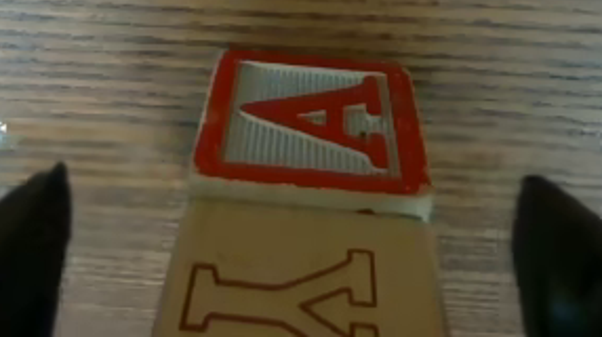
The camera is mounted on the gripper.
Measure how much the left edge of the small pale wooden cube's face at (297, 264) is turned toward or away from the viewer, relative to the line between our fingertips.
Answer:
toward by 3°
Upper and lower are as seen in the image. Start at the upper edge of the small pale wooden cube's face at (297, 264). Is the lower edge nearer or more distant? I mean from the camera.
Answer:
nearer
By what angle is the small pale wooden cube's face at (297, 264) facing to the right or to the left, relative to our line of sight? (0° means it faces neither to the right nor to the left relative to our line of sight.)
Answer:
right by 5°
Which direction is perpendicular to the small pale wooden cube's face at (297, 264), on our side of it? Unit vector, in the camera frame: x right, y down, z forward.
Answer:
x=0.07, y=-0.72, z=-0.69
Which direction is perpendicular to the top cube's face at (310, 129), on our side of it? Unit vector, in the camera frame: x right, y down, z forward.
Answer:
x=0.07, y=-0.74, z=-0.67
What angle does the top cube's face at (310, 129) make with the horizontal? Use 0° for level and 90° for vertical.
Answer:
89°
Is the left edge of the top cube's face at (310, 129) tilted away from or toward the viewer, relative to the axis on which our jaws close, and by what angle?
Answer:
toward by 3°
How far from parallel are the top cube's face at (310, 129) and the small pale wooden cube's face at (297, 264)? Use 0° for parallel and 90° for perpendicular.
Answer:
1°
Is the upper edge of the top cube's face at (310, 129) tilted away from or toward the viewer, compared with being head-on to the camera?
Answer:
away
